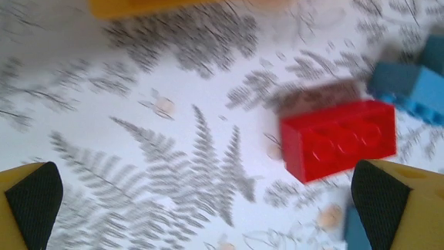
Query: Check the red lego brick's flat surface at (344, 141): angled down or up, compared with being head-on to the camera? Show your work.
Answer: Normal (right, down, forward): x=0.32, y=0.23, z=-0.92
Result: Down
